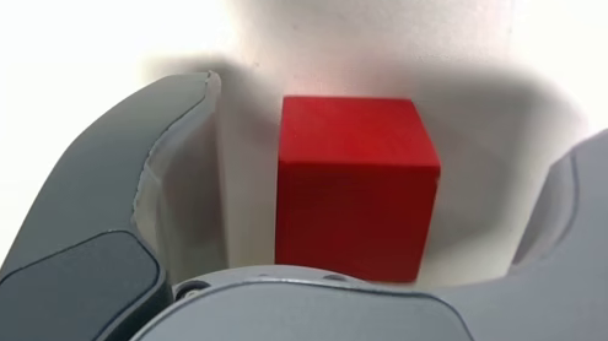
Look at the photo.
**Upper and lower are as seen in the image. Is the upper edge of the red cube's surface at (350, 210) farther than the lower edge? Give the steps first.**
Normal (right, down, forward): [0.06, 0.48, -0.88]
Result: No.

